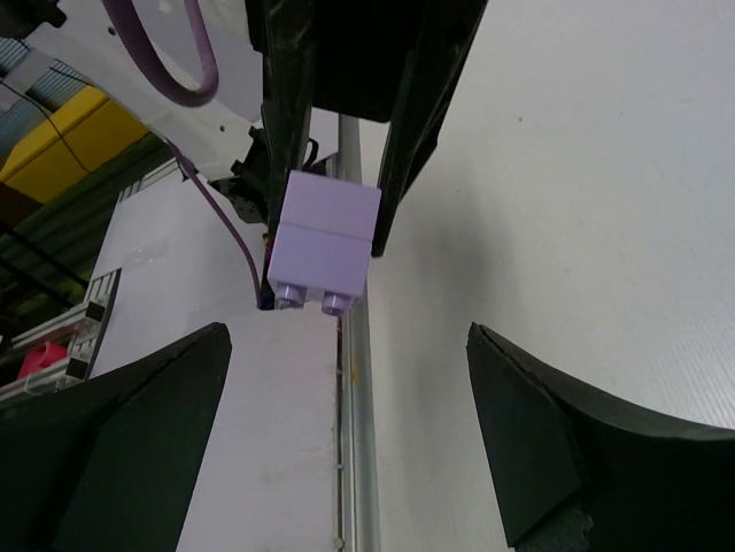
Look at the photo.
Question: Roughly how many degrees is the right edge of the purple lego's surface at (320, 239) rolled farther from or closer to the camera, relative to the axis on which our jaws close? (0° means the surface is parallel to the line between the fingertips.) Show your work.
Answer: Normal (right, down, forward): (0.13, -0.18, -0.97)
Line between the fingertips: (1.00, 0.01, 0.00)
Result: farther from the camera by 8 degrees

